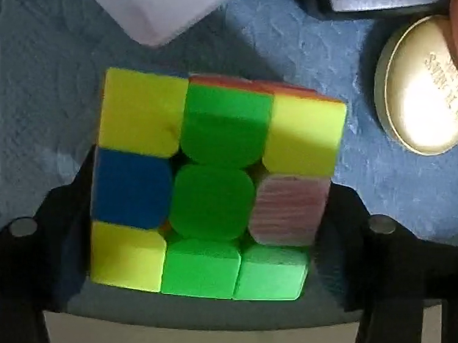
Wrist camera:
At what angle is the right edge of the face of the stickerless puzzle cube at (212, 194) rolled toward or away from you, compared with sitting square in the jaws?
toward by 1°
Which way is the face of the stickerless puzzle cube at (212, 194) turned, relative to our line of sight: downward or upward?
down
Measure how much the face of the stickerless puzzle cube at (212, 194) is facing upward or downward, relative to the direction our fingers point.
up by 14°
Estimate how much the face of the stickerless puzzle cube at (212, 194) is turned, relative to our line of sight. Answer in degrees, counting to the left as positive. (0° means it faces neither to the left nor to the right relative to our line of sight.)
-2
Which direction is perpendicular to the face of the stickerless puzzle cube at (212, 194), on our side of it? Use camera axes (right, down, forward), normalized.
[0.08, 0.31, -0.95]
